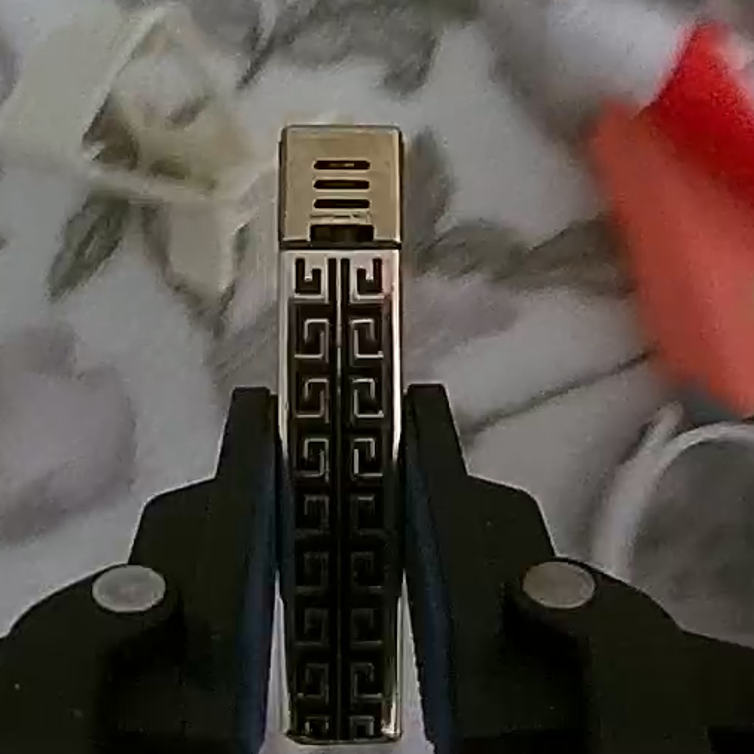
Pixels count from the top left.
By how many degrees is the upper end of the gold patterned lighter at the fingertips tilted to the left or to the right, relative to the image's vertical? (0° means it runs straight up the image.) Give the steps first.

Ends: upper <339, 124>; lower <347, 742>
Result: left by 1°

